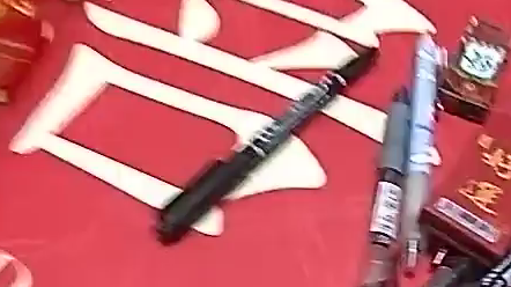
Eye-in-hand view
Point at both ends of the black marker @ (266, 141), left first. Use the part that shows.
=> (155, 235) and (377, 48)
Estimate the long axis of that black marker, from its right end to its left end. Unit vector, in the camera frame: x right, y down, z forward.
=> [-0.65, 0.54, -0.54]
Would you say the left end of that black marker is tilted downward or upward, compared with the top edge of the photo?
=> Down.
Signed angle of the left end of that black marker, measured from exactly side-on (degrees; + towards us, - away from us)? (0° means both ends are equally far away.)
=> 35
